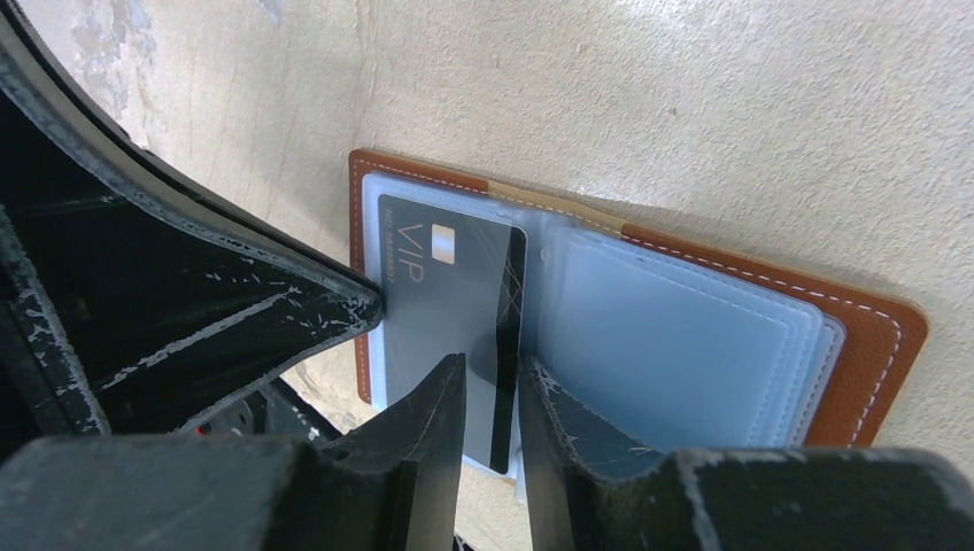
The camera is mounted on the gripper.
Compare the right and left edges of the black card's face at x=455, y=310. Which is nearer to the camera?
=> the right edge
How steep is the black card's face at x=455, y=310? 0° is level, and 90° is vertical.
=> 2°
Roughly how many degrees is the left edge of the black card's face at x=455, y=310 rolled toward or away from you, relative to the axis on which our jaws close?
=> away from me by 34°
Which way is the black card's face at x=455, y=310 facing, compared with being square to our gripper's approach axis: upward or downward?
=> upward
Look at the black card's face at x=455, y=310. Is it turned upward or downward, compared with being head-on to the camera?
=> downward
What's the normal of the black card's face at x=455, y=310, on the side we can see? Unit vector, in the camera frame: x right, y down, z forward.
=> x=-0.58, y=0.32, z=-0.75
